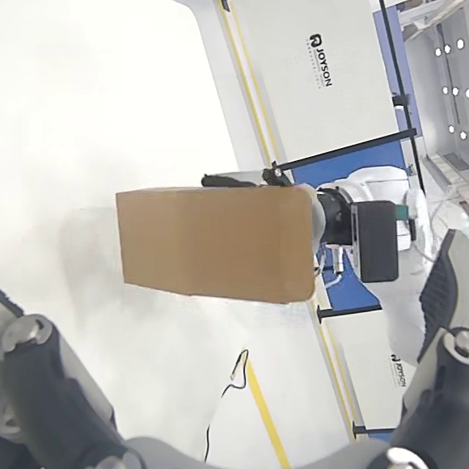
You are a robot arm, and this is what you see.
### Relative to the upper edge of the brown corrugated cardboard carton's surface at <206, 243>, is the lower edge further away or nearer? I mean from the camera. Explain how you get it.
Normal (right, down, forward): (-0.42, 0.18, -0.89)
Result: further away

